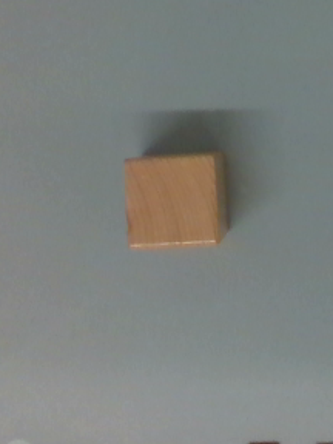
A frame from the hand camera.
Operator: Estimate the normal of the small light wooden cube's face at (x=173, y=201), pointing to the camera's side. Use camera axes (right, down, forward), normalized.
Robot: x=-0.17, y=0.12, z=-0.98
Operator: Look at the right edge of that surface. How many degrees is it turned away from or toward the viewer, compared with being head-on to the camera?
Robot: 9 deg toward.
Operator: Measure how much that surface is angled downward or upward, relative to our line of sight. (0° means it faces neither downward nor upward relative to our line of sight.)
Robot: 6 deg down.
